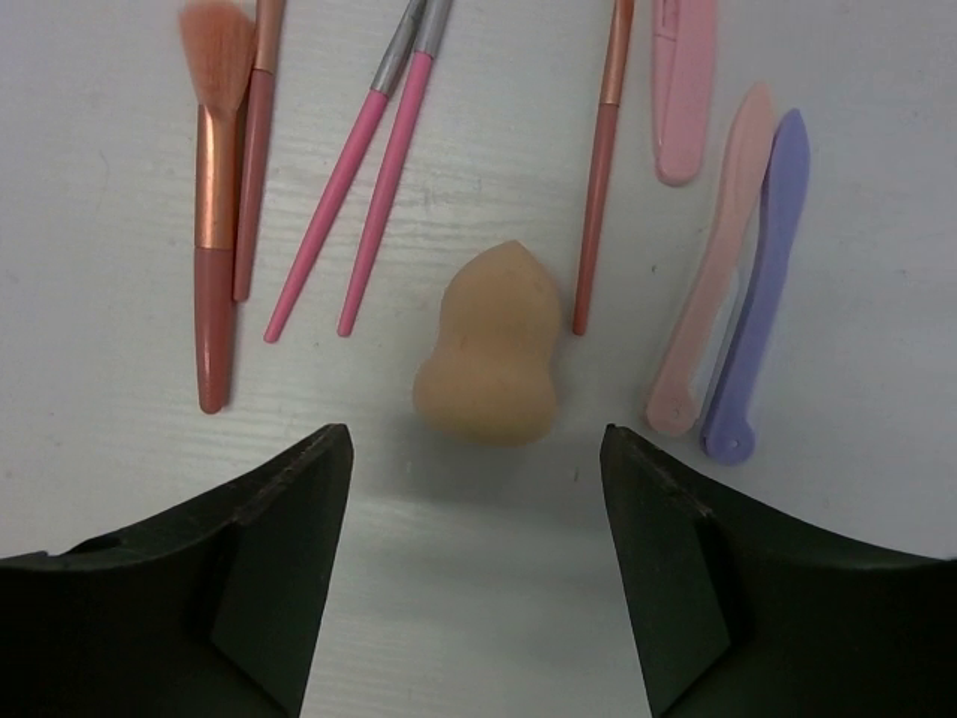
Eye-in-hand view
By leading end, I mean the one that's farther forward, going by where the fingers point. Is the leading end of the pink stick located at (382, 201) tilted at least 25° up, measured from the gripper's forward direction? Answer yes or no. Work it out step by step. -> Ends: upper (425, 53); lower (343, 336)
Axis, lower to upper (right, down, forward): x=0.31, y=-0.94, z=-0.15
Fingers: x=0.00, y=-0.76, z=0.65
Result: yes
